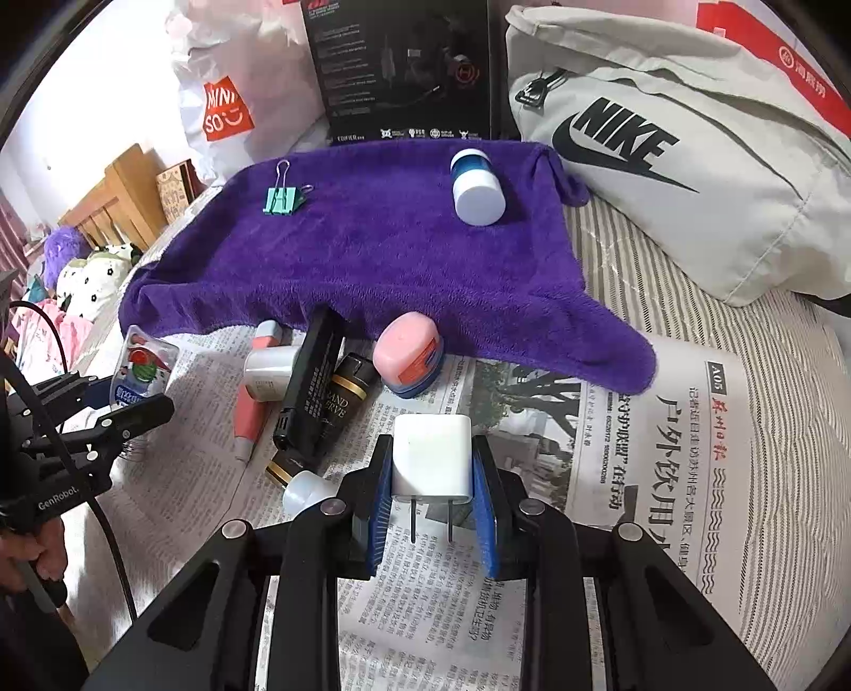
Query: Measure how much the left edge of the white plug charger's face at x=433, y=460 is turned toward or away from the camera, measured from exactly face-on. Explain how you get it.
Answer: Normal (right, down, forward): [-0.10, -0.58, -0.81]
Result: 5° away
